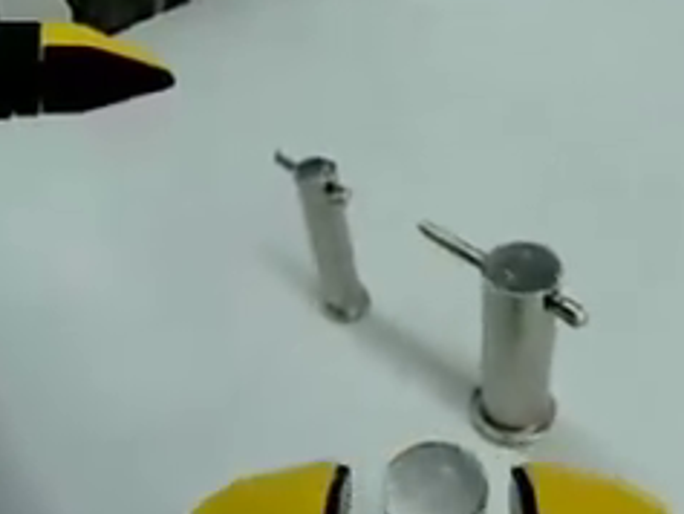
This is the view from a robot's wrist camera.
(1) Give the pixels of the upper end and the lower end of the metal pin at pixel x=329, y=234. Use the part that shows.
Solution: x=310, y=146 and x=348, y=322
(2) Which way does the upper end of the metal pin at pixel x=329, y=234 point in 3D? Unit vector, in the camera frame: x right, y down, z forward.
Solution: [-0.15, -0.73, -0.67]
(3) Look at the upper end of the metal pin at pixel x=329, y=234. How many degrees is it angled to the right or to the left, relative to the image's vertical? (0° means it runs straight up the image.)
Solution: to the left by 12°
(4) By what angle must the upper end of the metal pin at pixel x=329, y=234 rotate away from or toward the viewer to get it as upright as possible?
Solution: 0°
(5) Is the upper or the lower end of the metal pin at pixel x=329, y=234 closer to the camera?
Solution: the upper end
